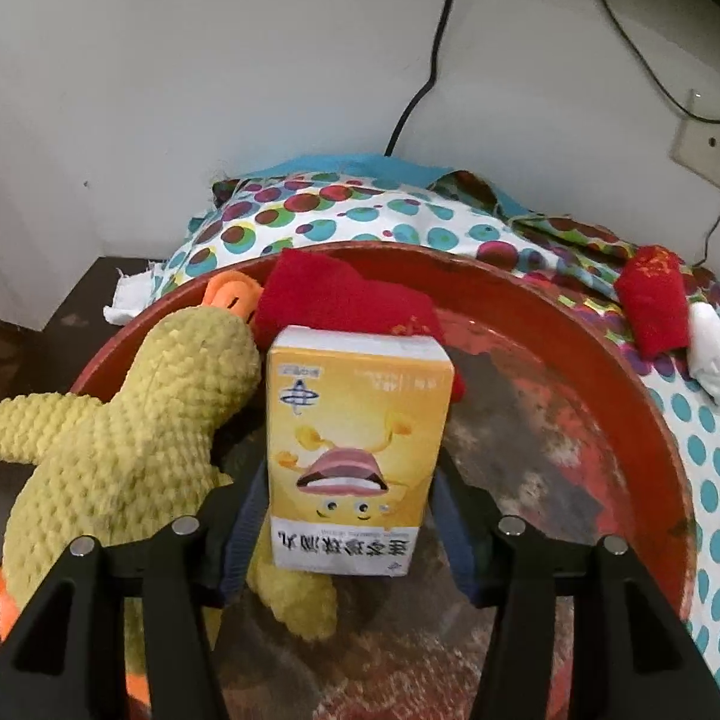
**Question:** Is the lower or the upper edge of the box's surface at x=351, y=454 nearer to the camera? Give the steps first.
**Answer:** Normal (right, down, forward): x=-0.03, y=0.23, z=-0.97
Result: Upper.

